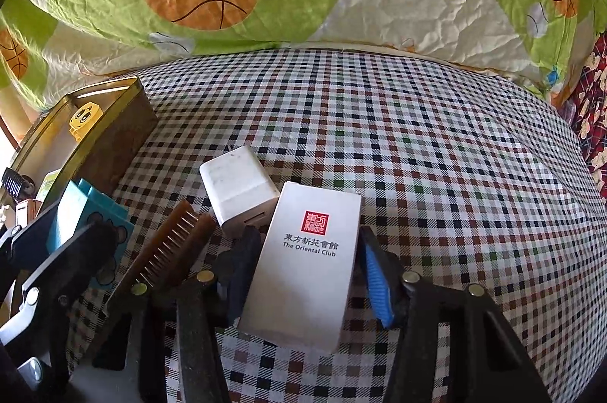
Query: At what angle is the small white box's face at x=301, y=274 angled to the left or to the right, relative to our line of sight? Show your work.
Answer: Normal (right, down, forward): x=-0.03, y=-0.48, z=-0.87
Result: 2° left
